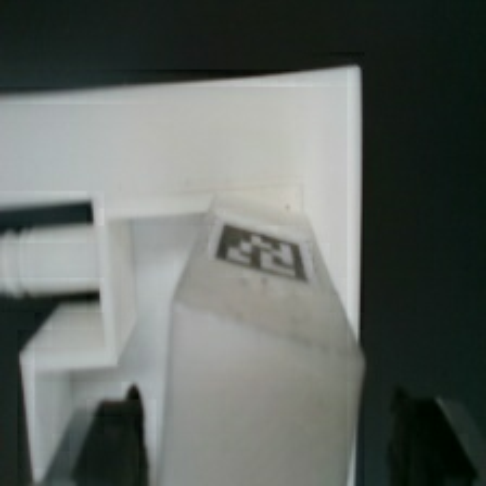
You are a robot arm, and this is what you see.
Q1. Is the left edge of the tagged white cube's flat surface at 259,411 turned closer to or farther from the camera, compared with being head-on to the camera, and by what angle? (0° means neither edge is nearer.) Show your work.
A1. Normal (right, down, forward): (0.02, 0.21, -0.98)
Result: 4 deg closer.

